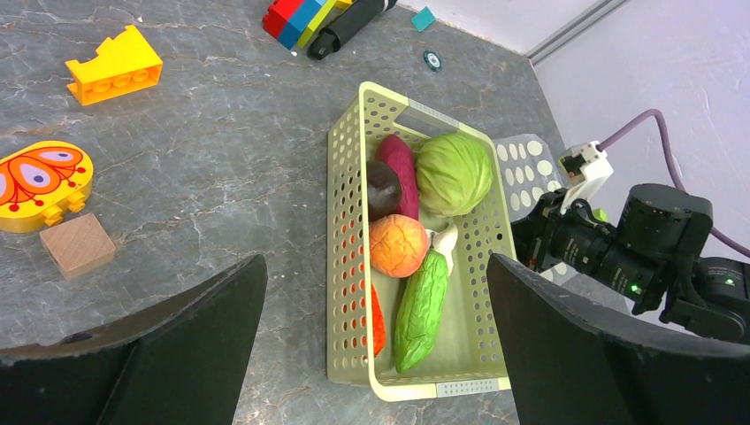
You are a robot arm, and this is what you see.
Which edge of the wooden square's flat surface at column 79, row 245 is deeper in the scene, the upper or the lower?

the upper edge

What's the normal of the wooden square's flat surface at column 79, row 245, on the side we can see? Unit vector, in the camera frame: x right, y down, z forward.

[0.54, -0.29, -0.79]

